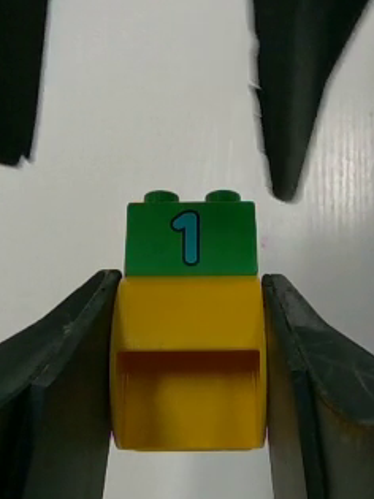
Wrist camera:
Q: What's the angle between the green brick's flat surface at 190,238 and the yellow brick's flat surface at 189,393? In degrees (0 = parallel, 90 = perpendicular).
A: 34°
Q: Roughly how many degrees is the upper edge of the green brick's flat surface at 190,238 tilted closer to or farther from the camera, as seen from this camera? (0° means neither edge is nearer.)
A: 29° farther from the camera
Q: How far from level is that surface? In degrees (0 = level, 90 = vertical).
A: 13°
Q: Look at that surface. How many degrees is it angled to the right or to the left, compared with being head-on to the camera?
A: 7° to the left
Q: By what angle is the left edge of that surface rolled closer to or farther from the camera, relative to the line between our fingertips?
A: 3° farther from the camera
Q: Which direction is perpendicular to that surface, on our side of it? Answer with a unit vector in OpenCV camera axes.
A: (-0.11, -0.46, -0.88)
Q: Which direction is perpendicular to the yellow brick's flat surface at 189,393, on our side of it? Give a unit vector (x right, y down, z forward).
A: (-0.02, 0.11, -0.99)
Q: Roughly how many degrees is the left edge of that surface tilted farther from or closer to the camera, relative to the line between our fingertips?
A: 2° closer to the camera
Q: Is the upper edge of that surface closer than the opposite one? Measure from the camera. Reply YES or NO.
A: YES
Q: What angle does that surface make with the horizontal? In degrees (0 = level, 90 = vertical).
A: 29°
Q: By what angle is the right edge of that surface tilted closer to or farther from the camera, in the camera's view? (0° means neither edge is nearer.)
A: 1° closer to the camera
